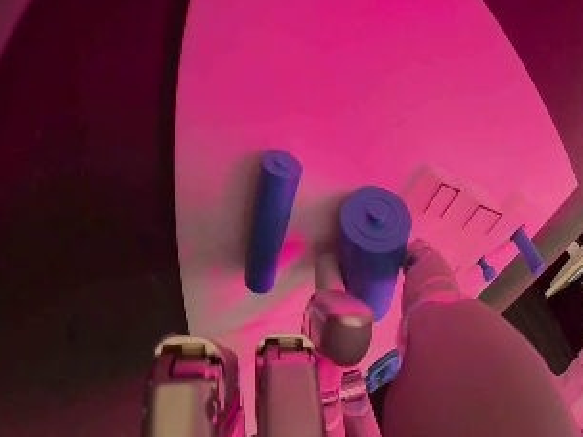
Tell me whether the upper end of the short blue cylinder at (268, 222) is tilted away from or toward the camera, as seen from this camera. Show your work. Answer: Ends: upper (284, 151); lower (255, 292)
Axis, lower to upper (right, down, forward): [0.26, -0.77, -0.58]
Result: Toward the camera
